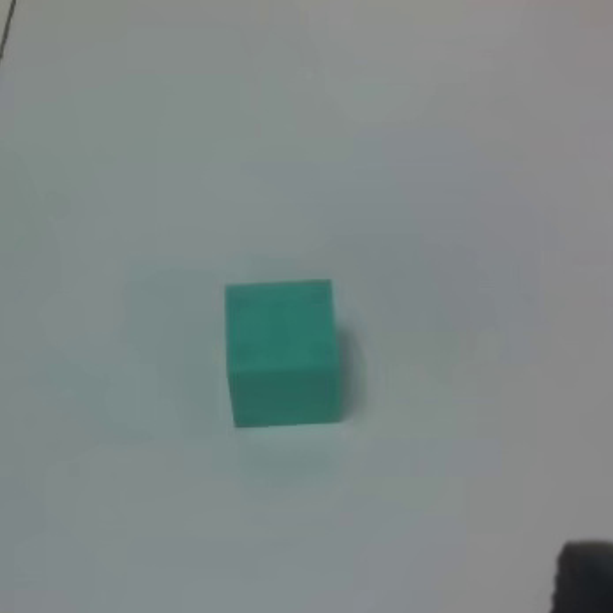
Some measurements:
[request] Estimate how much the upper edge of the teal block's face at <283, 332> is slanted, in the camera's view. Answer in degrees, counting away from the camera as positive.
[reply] 40
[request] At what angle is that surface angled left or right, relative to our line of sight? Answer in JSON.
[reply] {"direction": "left", "degrees": 3}
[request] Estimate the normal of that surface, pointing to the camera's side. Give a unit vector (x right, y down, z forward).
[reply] x=-0.02, y=-0.66, z=-0.75
